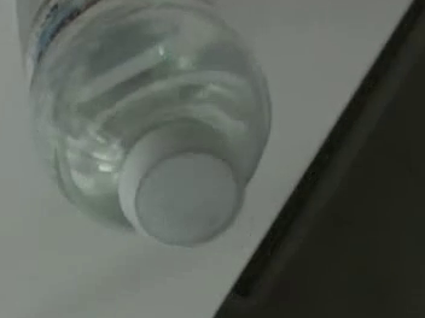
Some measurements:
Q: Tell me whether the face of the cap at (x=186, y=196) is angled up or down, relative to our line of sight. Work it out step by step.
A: Normal (right, down, forward): [0.21, 0.36, -0.91]
Result: Down
